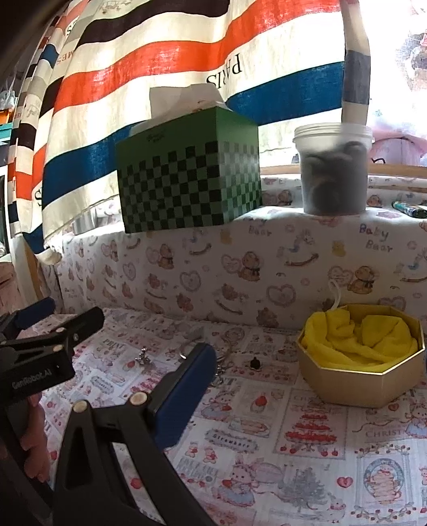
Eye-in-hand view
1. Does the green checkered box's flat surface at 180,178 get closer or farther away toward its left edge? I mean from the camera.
farther away
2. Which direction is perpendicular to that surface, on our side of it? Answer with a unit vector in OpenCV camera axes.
[-0.47, 0.39, -0.79]
